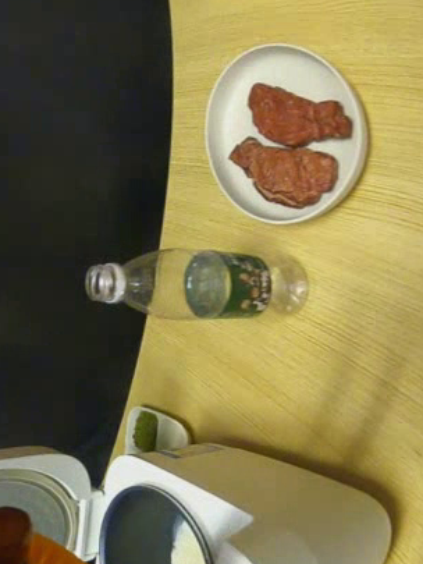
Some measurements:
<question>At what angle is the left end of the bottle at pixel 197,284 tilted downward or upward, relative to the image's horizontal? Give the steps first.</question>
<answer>Ends: left 86,282; right 306,288
Result: up by 2°</answer>
